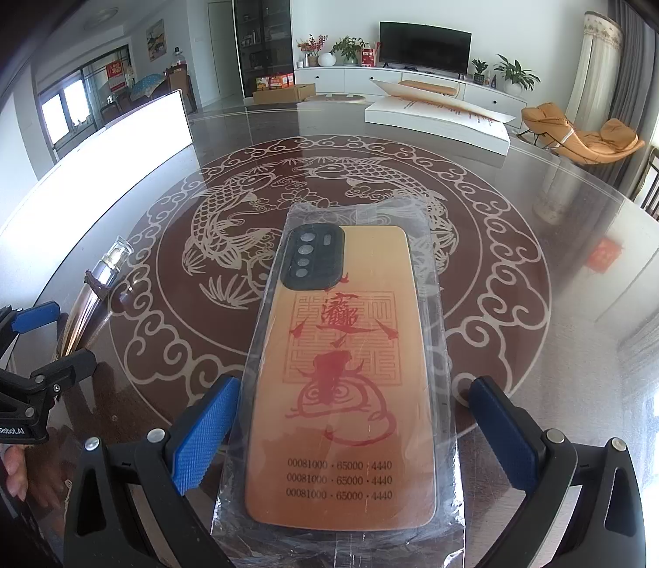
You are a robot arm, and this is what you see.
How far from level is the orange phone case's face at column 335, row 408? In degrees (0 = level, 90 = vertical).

1°

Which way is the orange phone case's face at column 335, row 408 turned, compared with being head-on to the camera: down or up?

up

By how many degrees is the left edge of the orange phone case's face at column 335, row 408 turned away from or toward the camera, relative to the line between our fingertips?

0°

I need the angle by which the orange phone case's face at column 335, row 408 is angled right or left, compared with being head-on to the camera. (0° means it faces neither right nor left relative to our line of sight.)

3° left

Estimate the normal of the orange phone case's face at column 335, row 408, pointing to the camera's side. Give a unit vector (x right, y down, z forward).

x=-0.07, y=-0.65, z=-0.76

